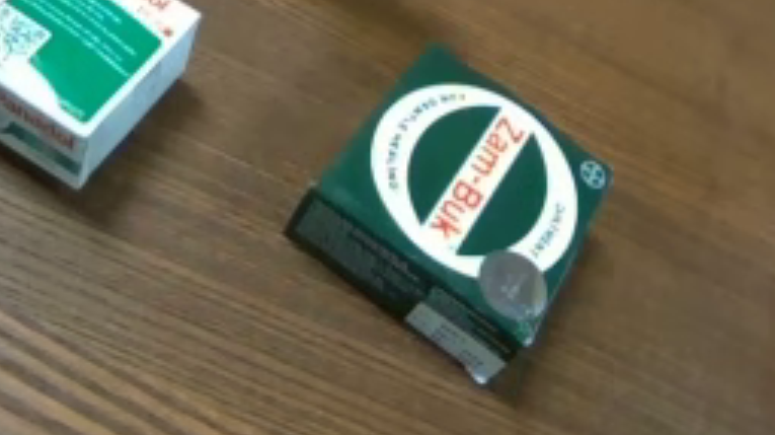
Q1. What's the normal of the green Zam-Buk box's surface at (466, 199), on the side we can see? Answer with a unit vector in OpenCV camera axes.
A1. x=0.32, y=-0.44, z=-0.84

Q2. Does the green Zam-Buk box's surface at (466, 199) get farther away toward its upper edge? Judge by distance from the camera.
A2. Yes

